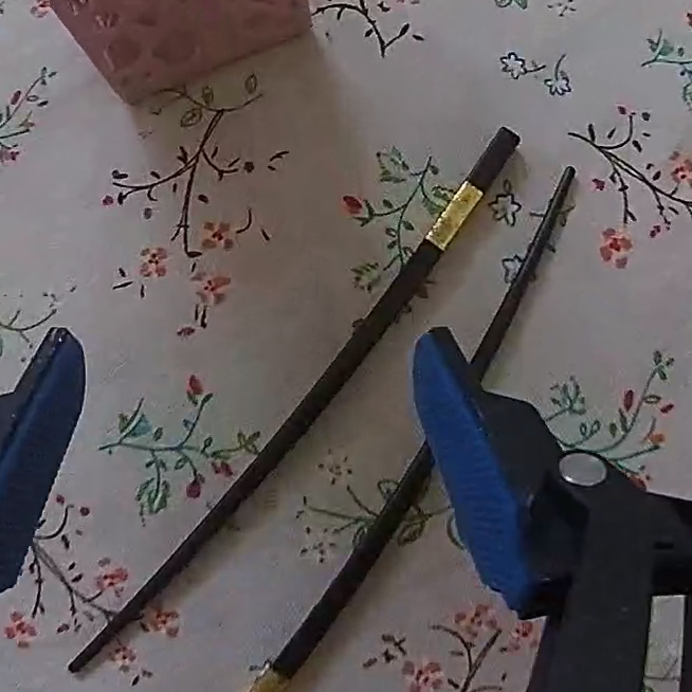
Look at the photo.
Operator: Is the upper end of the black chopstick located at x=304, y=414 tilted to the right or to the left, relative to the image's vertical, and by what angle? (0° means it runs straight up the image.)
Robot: Right by 39 deg
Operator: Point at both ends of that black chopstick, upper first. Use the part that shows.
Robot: x=511, y=131 and x=70, y=670
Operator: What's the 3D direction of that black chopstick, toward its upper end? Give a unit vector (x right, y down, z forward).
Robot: (0.61, -0.79, 0.07)
